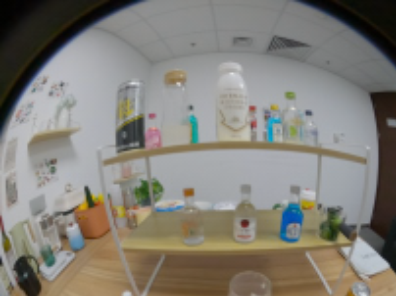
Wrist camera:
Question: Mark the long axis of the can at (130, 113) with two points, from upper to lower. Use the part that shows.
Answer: (134, 79) and (130, 149)

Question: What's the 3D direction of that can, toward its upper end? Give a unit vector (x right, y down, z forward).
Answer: x=-0.04, y=-1.00, z=0.05

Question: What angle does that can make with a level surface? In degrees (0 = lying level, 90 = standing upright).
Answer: 89°.

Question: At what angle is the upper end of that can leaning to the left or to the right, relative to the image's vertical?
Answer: To the right by 3°.

